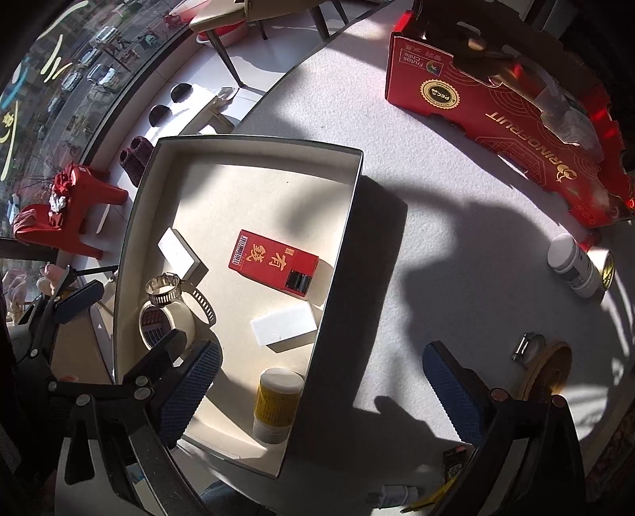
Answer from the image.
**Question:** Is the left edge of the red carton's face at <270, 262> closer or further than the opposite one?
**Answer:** Further

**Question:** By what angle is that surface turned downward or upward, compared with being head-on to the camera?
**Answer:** 2° up

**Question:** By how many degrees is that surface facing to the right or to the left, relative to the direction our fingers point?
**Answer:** 5° left

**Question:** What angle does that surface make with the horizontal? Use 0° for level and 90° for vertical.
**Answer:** 2°

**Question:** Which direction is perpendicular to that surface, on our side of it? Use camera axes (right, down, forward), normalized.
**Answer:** x=-0.10, y=-0.05, z=-0.99

